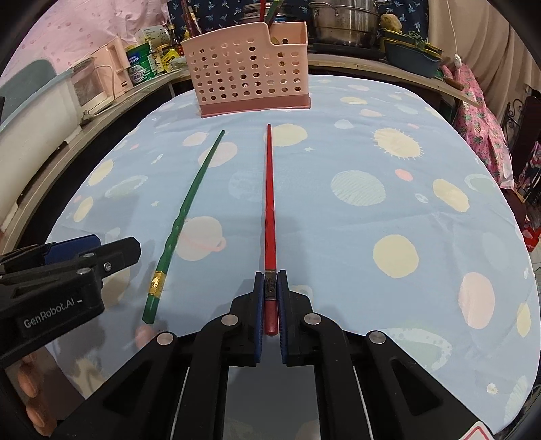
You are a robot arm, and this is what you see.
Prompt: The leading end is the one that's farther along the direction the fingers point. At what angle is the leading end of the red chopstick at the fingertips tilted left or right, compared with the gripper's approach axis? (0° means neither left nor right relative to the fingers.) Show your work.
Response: Ends: upper [269, 123]; lower [271, 336]
Axis, lower to upper (right, down, forward): (-0.01, -0.75, 0.66)
Fingers: (0.00, -0.22, 0.97)
Result: 1° left.

